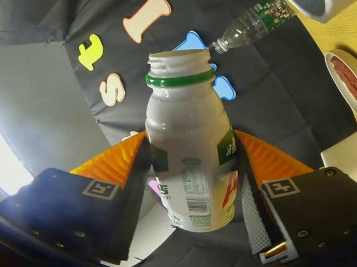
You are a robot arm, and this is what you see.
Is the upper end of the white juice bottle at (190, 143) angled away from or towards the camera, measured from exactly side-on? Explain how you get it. Ends: upper (171, 51); lower (213, 230)
Axis, lower to upper (right, down, forward): (-0.18, -0.92, -0.35)
Result: towards
